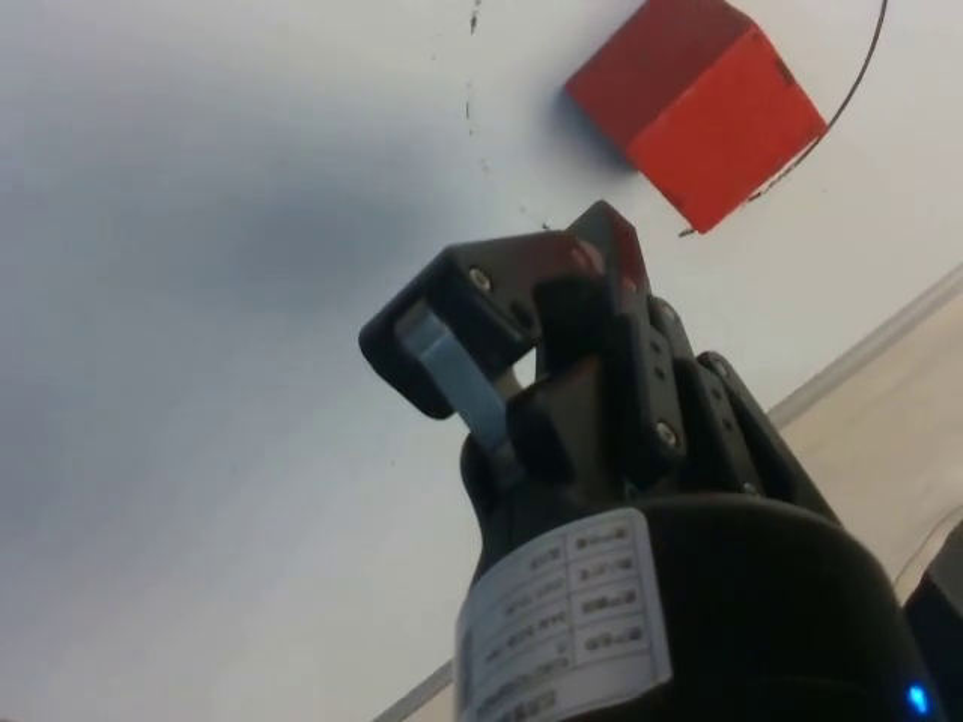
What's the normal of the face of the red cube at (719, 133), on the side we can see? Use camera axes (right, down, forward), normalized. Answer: [0.27, 0.64, -0.72]
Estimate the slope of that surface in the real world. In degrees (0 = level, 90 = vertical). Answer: 1 degree
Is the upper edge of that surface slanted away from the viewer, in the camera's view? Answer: no
